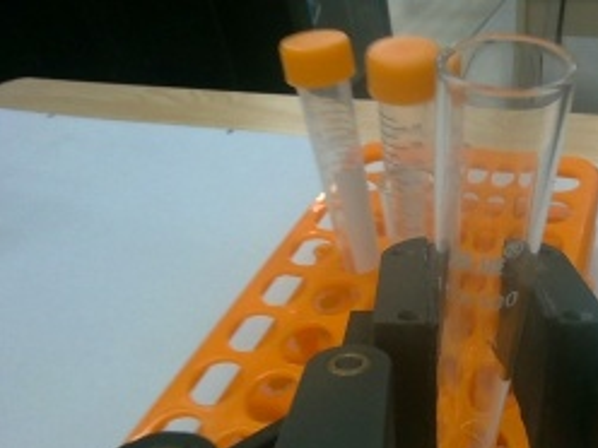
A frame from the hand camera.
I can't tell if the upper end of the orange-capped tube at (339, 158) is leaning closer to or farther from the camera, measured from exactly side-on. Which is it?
Closer
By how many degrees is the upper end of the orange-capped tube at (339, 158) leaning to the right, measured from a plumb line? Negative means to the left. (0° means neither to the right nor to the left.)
2
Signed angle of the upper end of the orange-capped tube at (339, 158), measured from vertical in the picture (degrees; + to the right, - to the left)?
-13
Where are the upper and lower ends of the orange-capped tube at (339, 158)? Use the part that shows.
(310, 30) and (364, 272)
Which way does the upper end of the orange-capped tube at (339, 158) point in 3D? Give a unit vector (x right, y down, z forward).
[-0.24, -0.83, -0.51]
